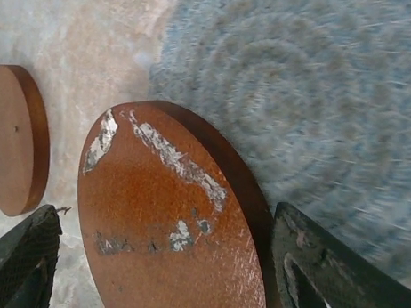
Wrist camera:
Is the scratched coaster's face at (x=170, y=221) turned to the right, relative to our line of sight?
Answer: No
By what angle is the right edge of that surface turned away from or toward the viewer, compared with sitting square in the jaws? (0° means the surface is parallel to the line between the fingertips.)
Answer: 48° toward the viewer
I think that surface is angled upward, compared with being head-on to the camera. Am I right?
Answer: No
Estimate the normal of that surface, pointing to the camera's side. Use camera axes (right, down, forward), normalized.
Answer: (-0.67, 0.12, -0.74)
